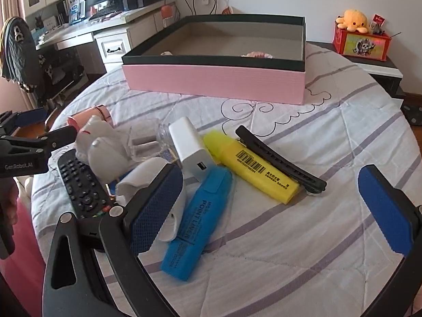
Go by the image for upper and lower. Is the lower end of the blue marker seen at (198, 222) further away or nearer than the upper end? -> Nearer.
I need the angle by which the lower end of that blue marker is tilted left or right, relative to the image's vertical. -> 24° left.
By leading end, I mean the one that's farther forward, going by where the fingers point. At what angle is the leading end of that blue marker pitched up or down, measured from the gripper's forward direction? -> 23° up.
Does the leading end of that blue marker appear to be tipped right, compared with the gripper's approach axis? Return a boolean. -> True
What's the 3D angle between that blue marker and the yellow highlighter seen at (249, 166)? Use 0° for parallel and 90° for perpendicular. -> 64°.
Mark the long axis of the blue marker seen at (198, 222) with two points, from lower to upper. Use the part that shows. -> (175, 277) and (223, 167)
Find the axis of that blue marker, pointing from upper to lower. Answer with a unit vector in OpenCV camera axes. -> (-0.41, 0.76, -0.51)
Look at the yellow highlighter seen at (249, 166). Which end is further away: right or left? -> Left.
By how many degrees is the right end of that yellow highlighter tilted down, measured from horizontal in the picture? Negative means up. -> 35
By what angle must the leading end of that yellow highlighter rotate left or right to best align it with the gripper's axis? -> Turn it 53° right.
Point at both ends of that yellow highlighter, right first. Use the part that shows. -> (294, 196) and (205, 133)
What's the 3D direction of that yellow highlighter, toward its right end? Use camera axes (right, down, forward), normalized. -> (0.63, 0.52, -0.58)
